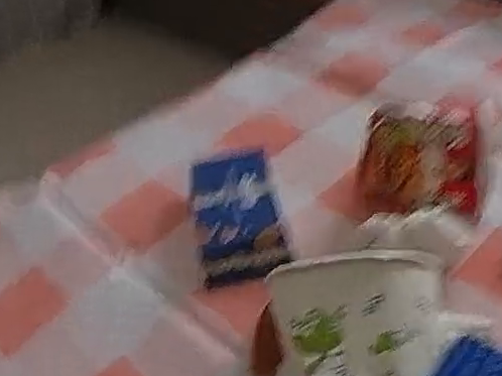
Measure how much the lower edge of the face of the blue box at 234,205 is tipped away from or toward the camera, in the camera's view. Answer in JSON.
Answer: {"direction": "toward", "degrees": 39}
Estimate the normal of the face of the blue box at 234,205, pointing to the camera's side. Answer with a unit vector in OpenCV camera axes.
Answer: (-0.11, -0.64, -0.76)
